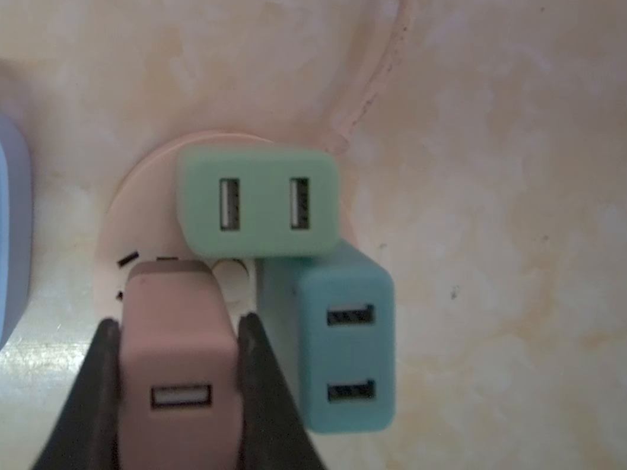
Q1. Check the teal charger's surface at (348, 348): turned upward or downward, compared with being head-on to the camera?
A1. Down.

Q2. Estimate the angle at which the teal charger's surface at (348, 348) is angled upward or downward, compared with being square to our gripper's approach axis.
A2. 27 degrees up.

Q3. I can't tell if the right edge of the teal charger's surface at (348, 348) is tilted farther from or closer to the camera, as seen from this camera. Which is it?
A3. Farther.

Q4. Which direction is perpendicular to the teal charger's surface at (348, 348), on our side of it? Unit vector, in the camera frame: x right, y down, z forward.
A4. [0.34, 0.25, -0.91]

